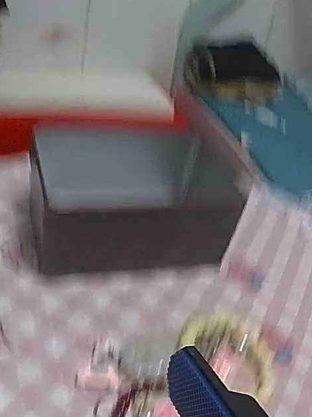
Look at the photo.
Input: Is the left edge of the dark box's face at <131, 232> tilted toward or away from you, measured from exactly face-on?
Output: toward me
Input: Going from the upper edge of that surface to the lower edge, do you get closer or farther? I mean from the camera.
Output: farther
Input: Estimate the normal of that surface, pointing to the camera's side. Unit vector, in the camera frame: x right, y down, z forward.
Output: x=0.32, y=0.62, z=-0.72
